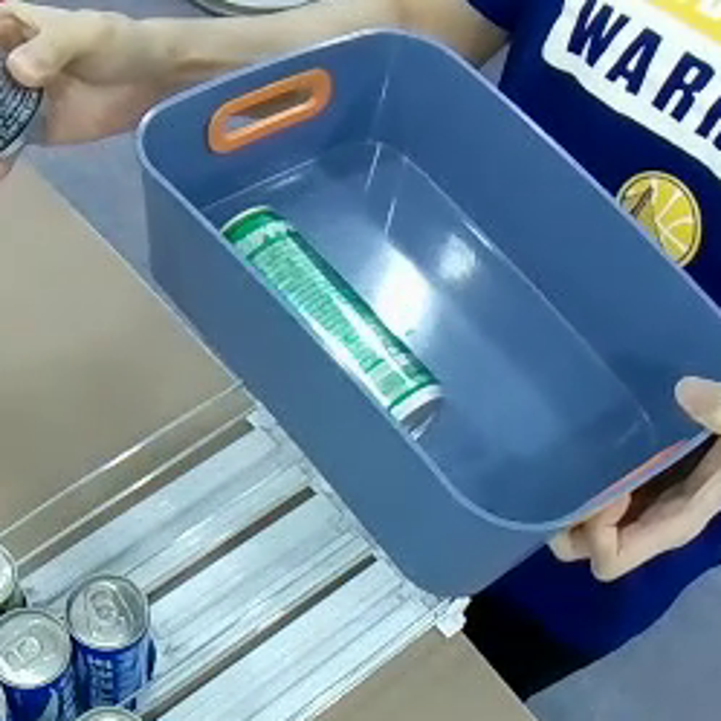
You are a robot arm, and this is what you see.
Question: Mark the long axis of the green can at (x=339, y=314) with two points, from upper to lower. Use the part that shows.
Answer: (x=240, y=211) and (x=435, y=419)

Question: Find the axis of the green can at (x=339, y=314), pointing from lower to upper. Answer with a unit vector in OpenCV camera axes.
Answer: x=-0.64, y=-0.71, z=0.28

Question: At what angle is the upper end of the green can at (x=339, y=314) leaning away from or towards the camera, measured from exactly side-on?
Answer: away by 19°

